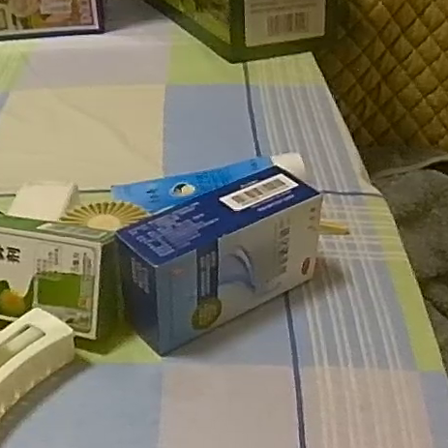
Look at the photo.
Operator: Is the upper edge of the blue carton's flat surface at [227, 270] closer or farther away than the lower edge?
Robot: closer
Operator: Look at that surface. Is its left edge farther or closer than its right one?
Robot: closer
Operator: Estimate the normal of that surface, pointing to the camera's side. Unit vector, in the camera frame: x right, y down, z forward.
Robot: [0.63, 0.45, -0.64]
